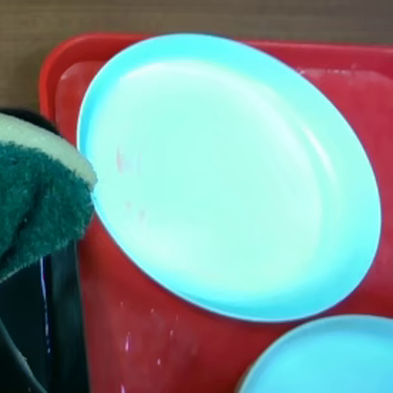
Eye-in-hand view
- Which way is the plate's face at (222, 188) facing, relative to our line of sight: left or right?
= Right
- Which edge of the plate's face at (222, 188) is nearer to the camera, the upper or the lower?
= The lower edge
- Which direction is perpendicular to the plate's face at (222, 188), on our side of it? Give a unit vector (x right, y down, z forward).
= x=0.50, y=-0.29, z=-0.82
